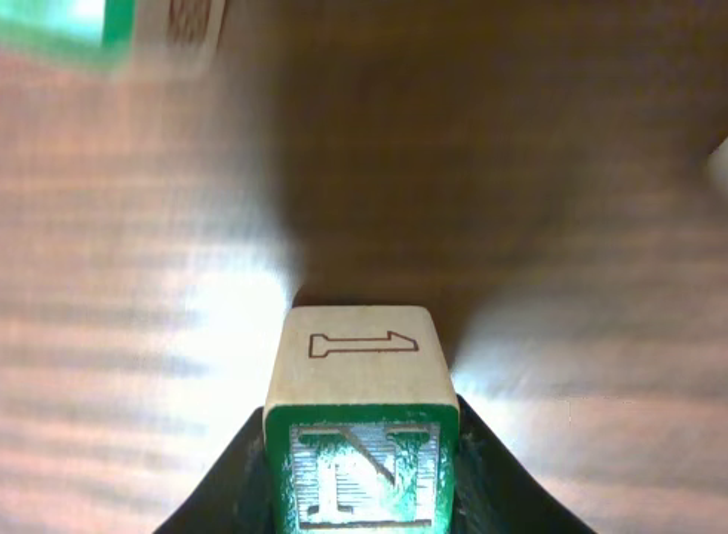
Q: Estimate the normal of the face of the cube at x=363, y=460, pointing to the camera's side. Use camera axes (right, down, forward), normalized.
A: x=0.04, y=0.28, z=-0.96
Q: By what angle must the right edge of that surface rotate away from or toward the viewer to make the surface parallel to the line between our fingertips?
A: turn it toward the viewer by 1 deg
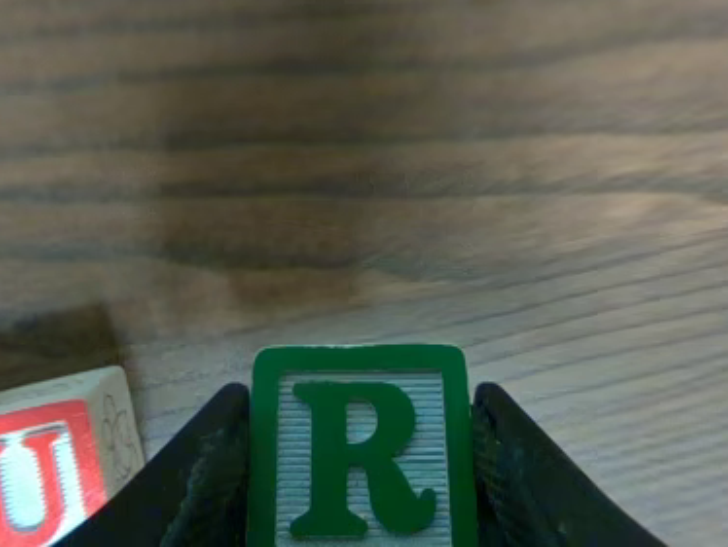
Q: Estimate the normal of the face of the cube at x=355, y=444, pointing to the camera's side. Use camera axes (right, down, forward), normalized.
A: x=0.03, y=-0.35, z=-0.94
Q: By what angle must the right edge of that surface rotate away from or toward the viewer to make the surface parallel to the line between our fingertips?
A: 0 deg
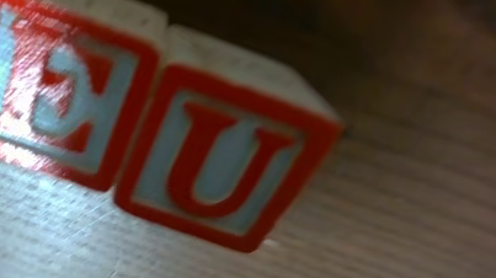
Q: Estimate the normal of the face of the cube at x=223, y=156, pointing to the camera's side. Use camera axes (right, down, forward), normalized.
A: x=0.18, y=0.40, z=-0.90
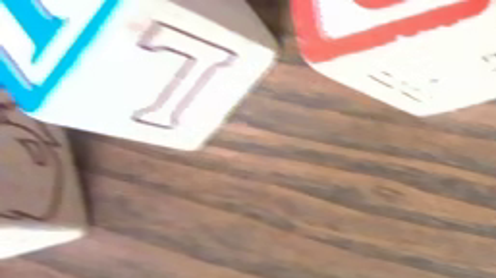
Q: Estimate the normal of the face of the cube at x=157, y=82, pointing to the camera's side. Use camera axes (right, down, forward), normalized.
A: x=0.46, y=0.70, z=-0.54
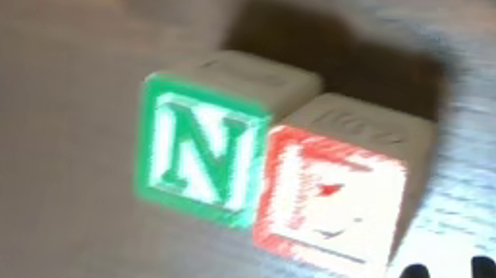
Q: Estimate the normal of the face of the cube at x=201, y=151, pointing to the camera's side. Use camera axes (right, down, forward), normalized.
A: x=-0.46, y=0.27, z=-0.85
